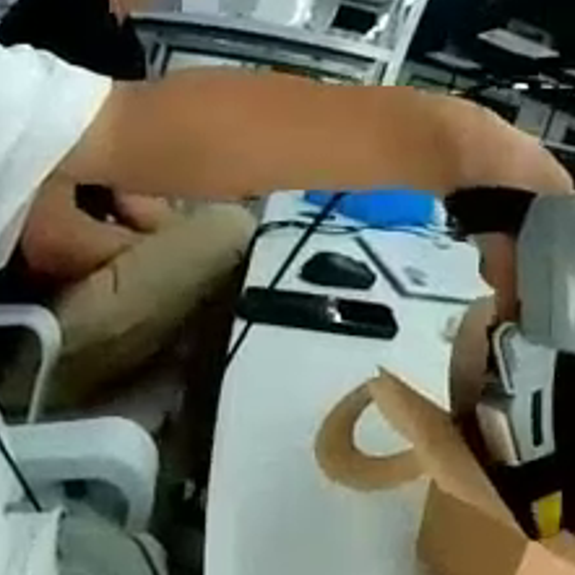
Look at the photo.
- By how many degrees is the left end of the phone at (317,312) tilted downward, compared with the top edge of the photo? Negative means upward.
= -7
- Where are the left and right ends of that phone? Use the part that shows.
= (238,302) and (398,322)
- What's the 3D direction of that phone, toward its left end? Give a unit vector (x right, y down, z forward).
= [-0.99, -0.14, 0.02]
